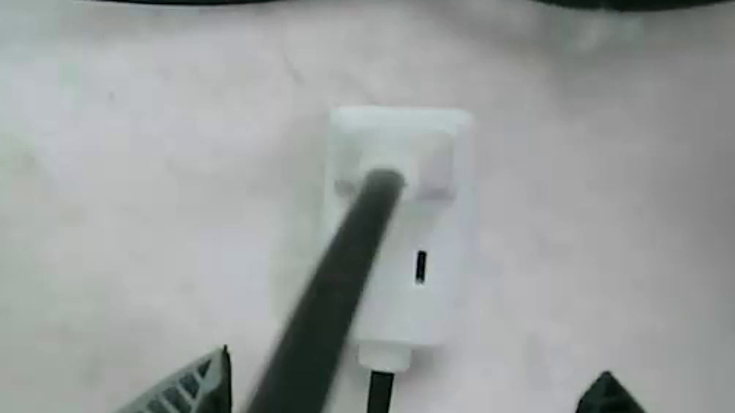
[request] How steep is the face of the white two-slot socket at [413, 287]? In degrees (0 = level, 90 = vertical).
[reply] 4 degrees
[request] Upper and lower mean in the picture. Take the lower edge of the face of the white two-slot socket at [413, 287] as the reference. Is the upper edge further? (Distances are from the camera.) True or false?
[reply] false
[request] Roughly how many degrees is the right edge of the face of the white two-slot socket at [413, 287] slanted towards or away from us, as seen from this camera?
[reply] 3 degrees away from us
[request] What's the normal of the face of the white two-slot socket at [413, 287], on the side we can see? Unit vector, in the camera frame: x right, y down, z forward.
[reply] [-0.01, 0.15, -0.99]
